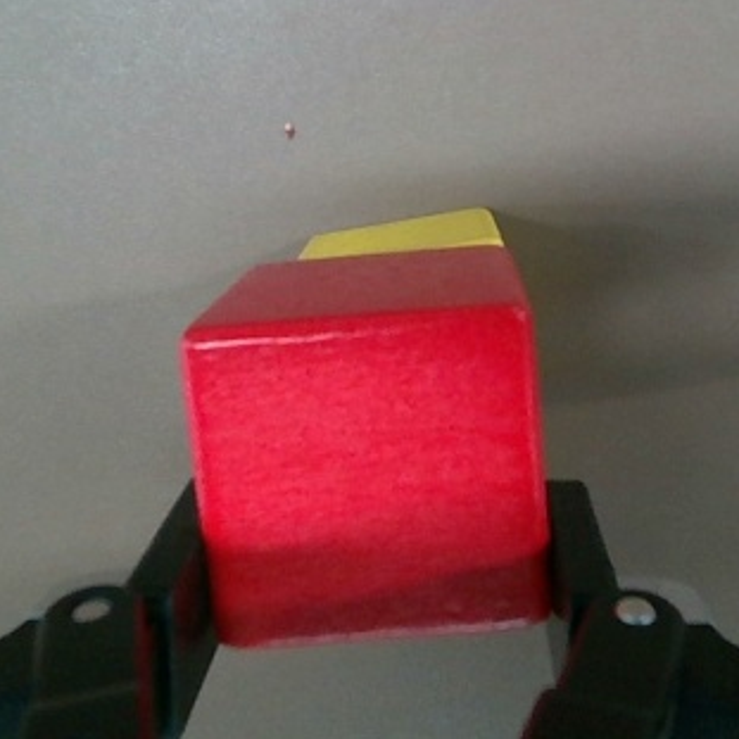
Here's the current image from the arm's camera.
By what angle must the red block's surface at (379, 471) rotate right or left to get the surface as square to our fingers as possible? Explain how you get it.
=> Normal (right, down, forward): (-0.08, 0.29, -0.95)
Fingers: (0.08, -0.29, 0.95)
Result: 0 degrees
